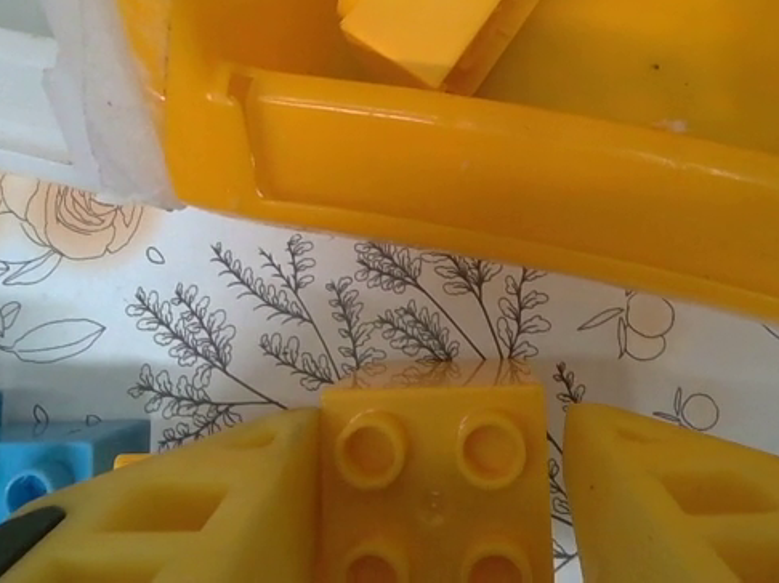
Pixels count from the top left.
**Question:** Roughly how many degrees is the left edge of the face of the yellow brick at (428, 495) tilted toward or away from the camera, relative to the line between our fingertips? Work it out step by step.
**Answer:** Normal (right, down, forward): x=-0.13, y=0.12, z=-0.99
Line between the fingertips: x=1.00, y=-0.01, z=-0.08
Result: Away by 3 deg

